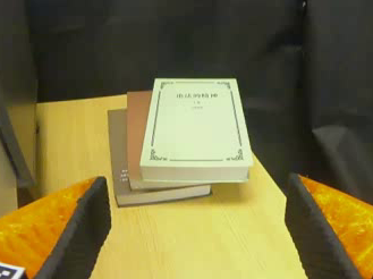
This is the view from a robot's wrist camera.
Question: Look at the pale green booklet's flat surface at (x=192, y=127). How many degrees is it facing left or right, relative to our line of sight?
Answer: 5 degrees left

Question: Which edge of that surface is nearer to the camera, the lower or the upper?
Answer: lower

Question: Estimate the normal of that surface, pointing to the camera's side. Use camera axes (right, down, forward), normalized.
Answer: x=-0.07, y=-0.69, z=-0.72

